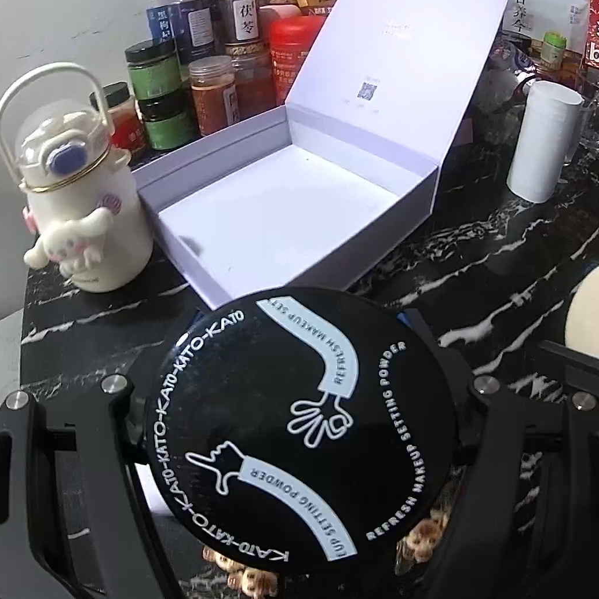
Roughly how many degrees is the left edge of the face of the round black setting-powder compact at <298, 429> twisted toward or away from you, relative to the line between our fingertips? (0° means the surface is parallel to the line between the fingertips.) Away by 2 degrees
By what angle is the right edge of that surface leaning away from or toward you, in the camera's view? Toward by 2 degrees
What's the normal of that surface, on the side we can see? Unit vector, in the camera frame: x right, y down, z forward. (-0.02, -0.47, -0.88)
